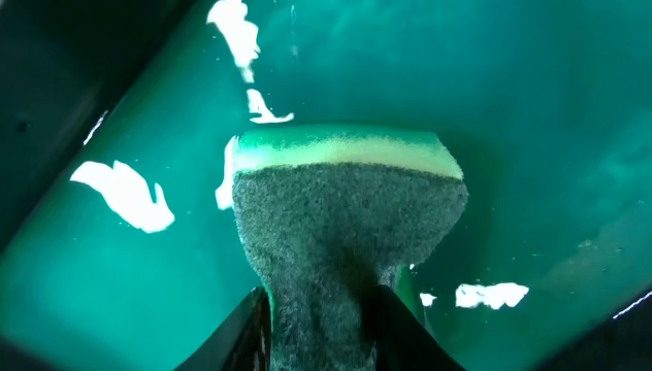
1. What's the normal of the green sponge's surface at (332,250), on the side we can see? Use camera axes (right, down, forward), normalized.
[0.04, 0.28, -0.96]
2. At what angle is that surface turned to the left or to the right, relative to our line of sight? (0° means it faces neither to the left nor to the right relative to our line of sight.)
4 degrees to the right.
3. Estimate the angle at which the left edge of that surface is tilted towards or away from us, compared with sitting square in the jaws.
2 degrees towards us.
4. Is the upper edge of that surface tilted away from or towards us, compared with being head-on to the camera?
Towards us.
